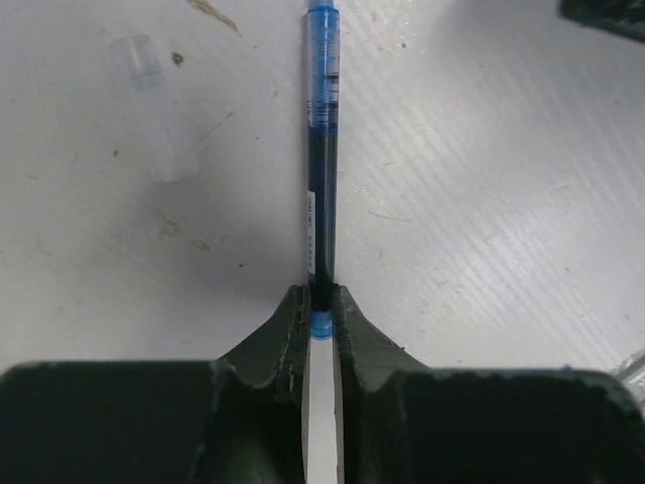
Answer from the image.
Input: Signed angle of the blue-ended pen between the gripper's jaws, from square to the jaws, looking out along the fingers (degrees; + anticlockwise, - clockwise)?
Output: -1
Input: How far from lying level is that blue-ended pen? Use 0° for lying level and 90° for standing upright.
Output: 2°
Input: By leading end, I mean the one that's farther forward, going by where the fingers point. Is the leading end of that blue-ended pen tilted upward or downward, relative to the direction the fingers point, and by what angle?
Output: Up by 62°
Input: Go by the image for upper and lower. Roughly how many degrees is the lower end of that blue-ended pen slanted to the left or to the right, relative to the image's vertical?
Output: 0°
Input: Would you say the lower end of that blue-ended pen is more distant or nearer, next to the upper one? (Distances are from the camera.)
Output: More distant
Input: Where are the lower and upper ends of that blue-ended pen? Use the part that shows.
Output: (320, 338) and (323, 0)
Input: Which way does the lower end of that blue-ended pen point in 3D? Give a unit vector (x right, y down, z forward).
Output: x=-0.01, y=0.93, z=0.36
